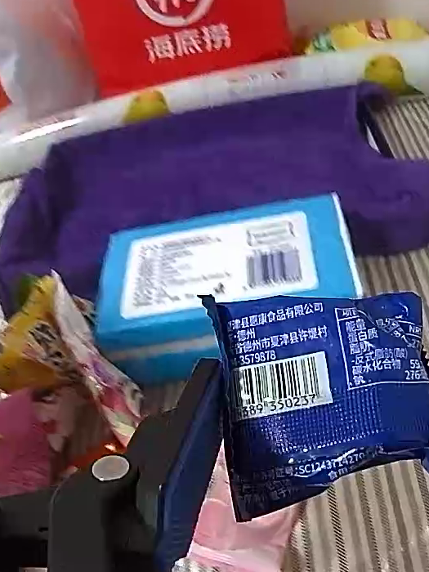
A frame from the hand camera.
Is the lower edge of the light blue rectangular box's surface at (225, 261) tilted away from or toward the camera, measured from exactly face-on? toward
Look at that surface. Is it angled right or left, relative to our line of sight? left
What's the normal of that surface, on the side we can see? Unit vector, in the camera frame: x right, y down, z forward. x=-0.25, y=-0.64, z=-0.73
